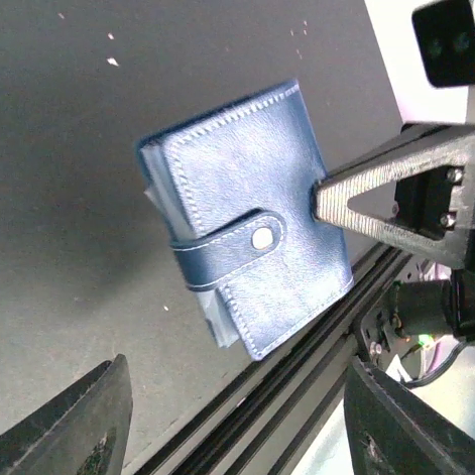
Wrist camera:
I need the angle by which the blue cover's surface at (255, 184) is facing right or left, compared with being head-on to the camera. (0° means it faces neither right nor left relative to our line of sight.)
Right by 32°.
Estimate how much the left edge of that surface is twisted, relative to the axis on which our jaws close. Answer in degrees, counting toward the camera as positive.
30
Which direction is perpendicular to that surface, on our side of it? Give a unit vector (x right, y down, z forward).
(0.49, 0.14, -0.86)
